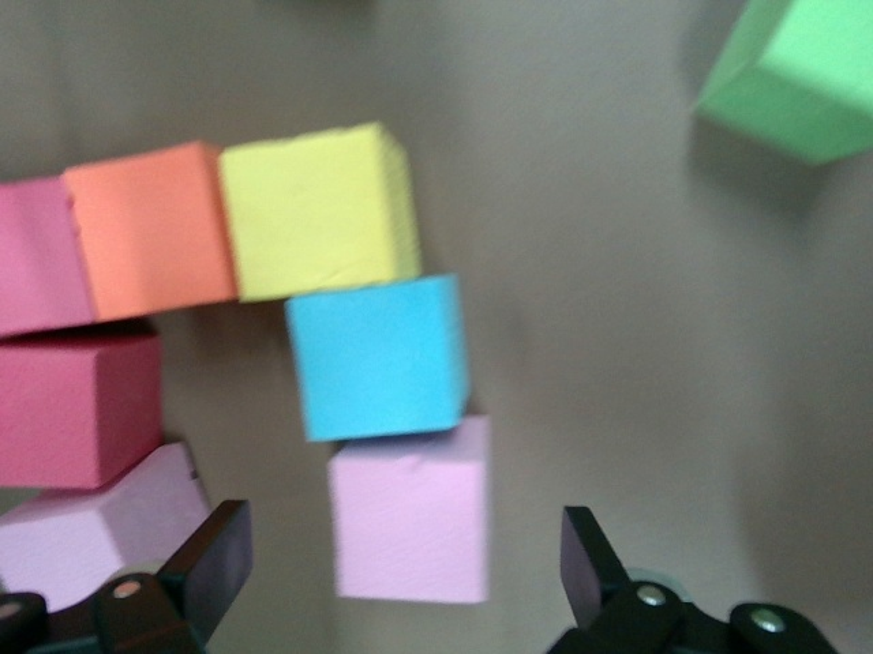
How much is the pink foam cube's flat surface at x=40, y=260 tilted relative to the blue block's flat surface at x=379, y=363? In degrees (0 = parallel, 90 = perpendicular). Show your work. Normal (right, down, forward): (-0.05, 0.10, -0.99)
Other normal: (-0.12, 0.11, -0.99)
Result: 4°.
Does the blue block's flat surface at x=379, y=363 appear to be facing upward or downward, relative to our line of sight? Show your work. Normal (right, down, forward): (-0.12, 0.11, -0.99)
Result: Down.
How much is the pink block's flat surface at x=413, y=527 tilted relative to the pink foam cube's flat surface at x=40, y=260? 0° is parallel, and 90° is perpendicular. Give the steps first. Normal (right, down, forward): (-0.16, 0.09, -0.98)
Other normal: (-0.05, 0.10, -0.99)
Result: 6°.
